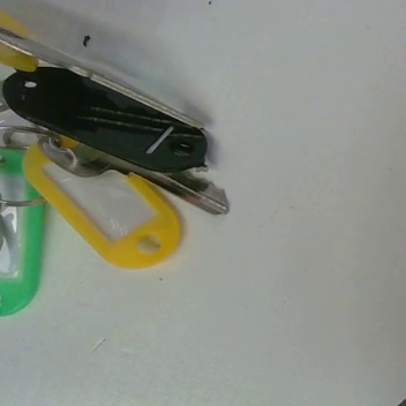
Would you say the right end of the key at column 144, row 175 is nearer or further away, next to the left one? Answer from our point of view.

nearer

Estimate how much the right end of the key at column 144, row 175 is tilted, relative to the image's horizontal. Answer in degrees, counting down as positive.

15

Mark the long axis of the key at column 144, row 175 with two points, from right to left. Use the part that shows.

column 232, row 199 and column 37, row 146

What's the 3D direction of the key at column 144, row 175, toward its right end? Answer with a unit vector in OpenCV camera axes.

x=0.93, y=0.25, z=-0.28

